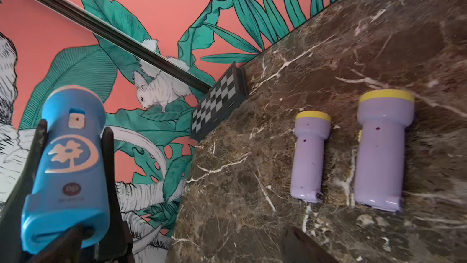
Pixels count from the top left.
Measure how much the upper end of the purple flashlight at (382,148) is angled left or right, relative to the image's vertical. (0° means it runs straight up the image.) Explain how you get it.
Ends: upper (386,89); lower (378,208)
Result: 4 degrees right
